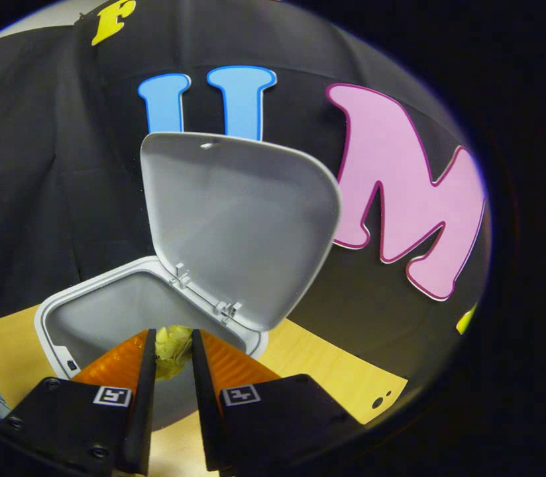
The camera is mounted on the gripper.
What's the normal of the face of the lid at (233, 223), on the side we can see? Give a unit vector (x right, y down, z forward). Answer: [-0.42, 0.38, -0.83]
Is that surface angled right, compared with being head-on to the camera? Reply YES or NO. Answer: NO
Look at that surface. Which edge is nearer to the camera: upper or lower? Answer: Upper.
